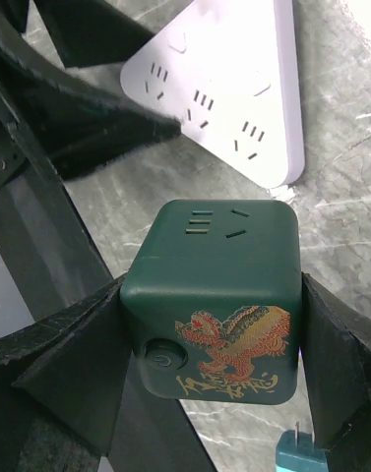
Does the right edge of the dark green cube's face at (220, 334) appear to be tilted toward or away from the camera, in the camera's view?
toward
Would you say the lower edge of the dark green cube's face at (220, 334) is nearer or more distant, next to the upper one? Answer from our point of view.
more distant
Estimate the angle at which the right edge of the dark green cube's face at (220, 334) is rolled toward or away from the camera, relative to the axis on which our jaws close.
5° toward
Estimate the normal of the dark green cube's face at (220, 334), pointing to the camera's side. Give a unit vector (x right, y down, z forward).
(-0.19, 0.53, -0.83)
